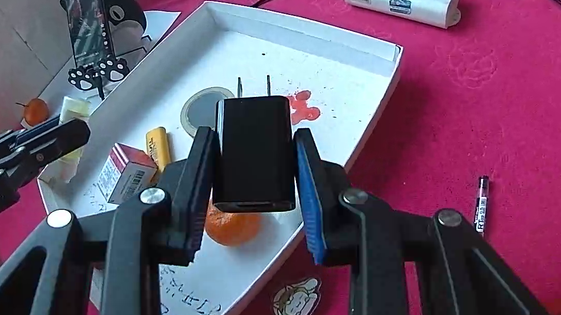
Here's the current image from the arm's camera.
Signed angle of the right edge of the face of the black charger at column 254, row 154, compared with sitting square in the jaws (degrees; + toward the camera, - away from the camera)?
5

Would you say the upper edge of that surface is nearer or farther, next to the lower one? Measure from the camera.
Farther.

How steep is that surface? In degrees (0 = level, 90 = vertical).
19°.

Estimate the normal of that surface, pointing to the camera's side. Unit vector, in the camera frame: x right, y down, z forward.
(0.00, -0.30, -0.95)

